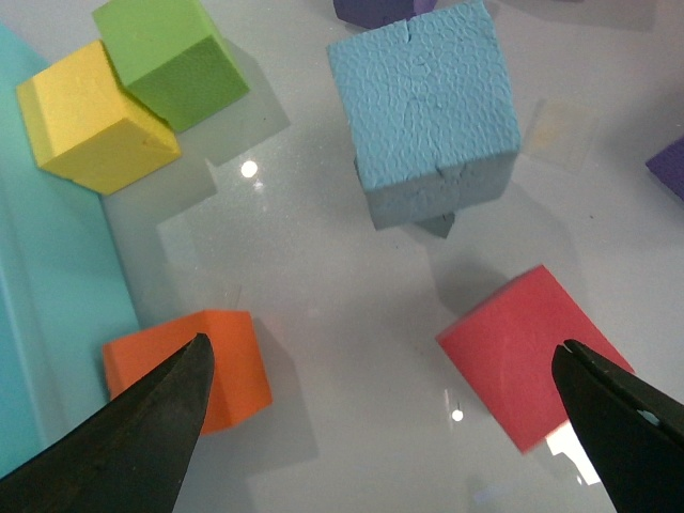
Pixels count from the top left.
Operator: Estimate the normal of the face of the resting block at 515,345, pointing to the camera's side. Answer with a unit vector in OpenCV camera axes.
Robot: x=-0.18, y=-0.18, z=-0.97
